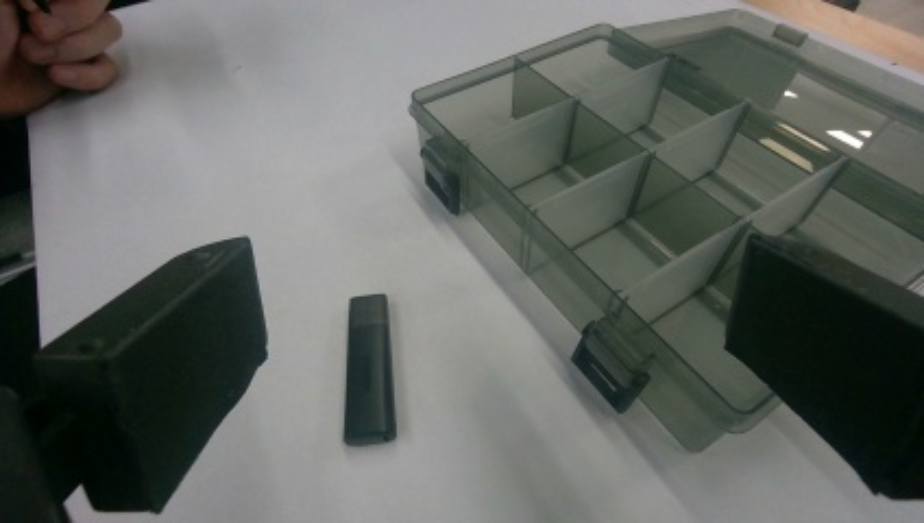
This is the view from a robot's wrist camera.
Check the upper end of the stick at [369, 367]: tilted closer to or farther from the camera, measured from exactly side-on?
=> farther from the camera
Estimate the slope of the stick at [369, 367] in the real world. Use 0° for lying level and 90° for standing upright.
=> 1°
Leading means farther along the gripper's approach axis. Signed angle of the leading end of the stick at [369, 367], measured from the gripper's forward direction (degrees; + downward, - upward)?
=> -32
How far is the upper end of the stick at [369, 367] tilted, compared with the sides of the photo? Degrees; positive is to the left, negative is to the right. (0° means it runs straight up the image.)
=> 2
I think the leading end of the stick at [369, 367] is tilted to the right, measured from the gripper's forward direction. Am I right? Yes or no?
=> no
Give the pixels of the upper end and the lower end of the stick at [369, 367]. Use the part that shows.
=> [367, 295] and [371, 444]
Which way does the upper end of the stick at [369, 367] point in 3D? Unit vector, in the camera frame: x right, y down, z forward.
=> (-0.15, -0.76, 0.63)
